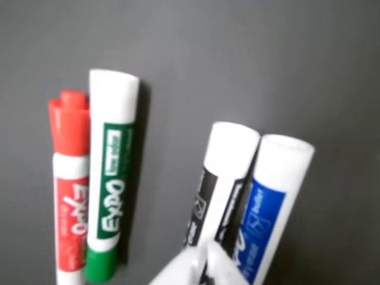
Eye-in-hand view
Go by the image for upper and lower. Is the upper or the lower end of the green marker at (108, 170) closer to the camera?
upper

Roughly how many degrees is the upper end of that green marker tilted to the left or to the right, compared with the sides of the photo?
4° right

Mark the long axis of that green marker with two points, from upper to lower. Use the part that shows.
(115, 71) and (101, 282)

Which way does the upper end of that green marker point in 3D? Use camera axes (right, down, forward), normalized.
x=0.20, y=-0.92, z=-0.34

